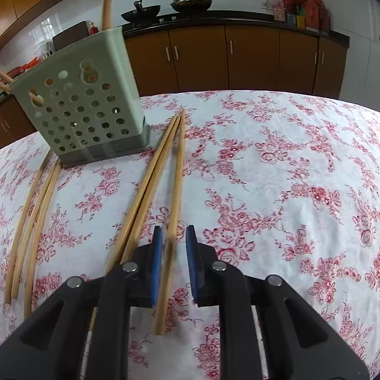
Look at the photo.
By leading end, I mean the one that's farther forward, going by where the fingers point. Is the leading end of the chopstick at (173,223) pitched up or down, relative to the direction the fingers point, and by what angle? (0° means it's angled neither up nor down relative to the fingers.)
39° up
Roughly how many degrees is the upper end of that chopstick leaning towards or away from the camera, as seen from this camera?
39° away from the camera
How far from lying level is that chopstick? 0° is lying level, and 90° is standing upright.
1°
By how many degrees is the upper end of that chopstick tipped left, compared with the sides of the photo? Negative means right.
-7
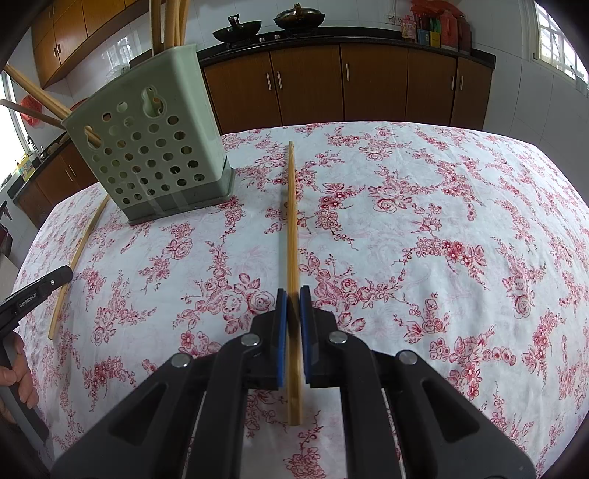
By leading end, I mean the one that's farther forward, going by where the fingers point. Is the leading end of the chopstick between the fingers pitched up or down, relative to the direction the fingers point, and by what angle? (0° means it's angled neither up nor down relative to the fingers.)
35° up
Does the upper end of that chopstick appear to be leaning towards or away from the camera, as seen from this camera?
away from the camera
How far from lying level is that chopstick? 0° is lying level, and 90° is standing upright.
0°
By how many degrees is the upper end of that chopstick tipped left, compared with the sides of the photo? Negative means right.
1
